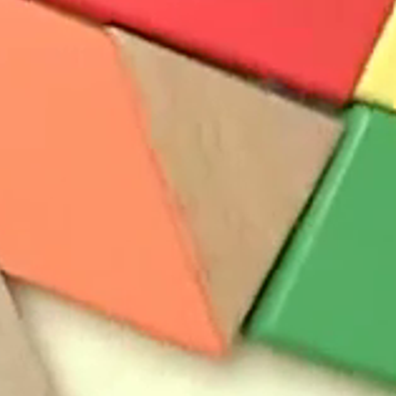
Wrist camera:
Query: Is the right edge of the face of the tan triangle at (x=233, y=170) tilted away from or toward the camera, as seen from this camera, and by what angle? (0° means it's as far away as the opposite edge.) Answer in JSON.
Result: {"direction": "away", "degrees": 16}
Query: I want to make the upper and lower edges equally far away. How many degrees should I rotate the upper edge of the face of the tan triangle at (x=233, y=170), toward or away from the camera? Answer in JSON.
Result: {"turn": "away", "degrees": 3}
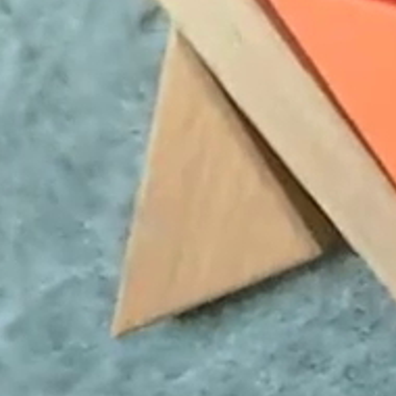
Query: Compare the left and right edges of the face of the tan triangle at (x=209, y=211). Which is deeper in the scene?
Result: Left.
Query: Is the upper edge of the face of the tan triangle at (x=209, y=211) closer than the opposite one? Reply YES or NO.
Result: YES
